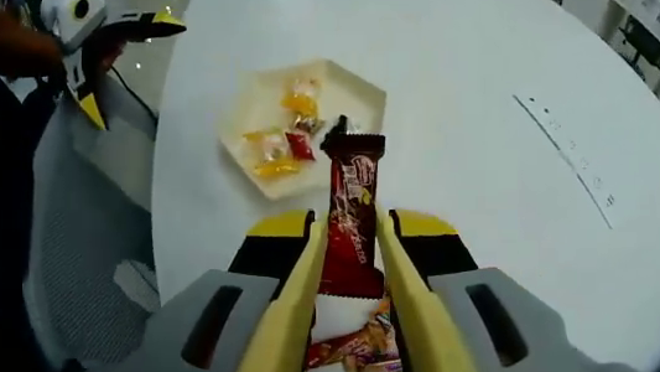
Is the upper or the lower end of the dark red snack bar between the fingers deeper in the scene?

The upper end

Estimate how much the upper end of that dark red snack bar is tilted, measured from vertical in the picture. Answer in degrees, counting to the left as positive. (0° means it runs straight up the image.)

-1

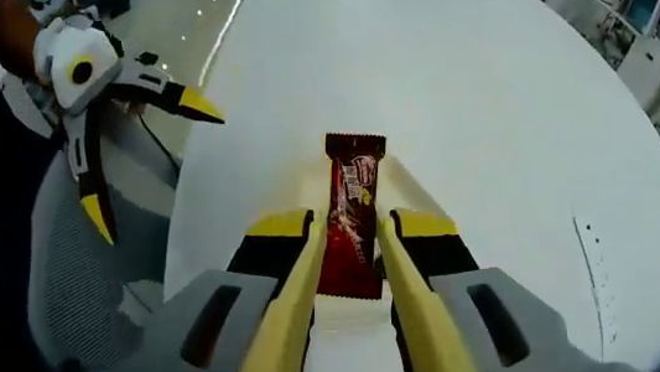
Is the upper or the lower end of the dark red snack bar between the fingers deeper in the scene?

The upper end

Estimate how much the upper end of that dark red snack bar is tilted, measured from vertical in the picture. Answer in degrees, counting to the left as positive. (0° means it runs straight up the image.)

-2

